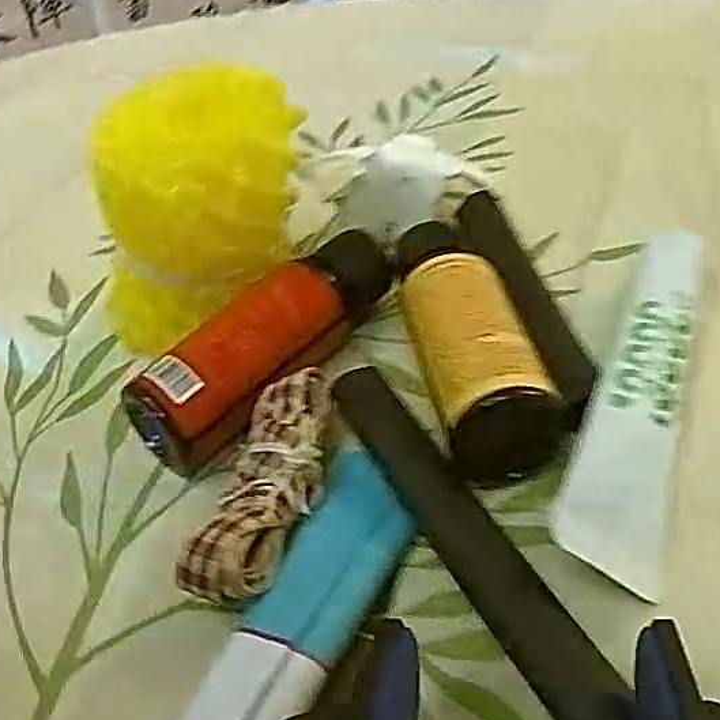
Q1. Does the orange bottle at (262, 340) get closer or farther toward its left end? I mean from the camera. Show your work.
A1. Ends: left (144, 442); right (385, 243)
Axis, right to left (right, down, forward): [-0.65, 0.58, -0.49]
Result: Closer

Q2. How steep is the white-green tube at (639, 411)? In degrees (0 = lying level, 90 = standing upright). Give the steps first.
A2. Ends: lower (596, 590); upper (678, 230)
Axis, upper to lower (right, down, forward): [-0.37, 0.70, -0.60]
Up: [-0.22, -0.73, -0.65]
Result: 2°

